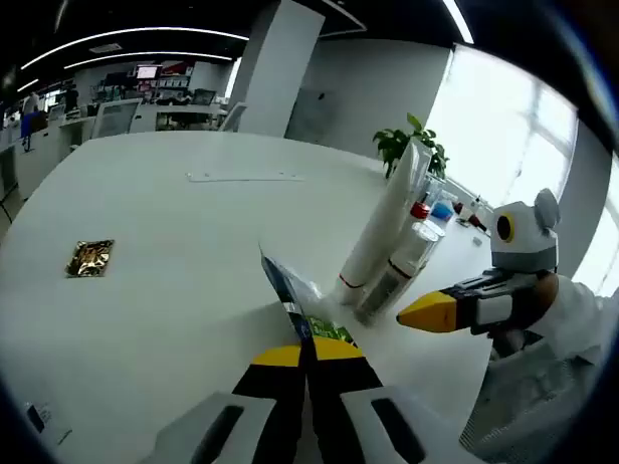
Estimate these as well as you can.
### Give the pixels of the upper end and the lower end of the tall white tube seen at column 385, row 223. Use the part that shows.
column 422, row 142 and column 340, row 302

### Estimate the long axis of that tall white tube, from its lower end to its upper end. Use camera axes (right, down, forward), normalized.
(0.29, -0.82, -0.49)

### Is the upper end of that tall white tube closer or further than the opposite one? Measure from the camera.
Closer

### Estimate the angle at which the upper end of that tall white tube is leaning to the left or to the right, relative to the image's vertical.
Right by 27°

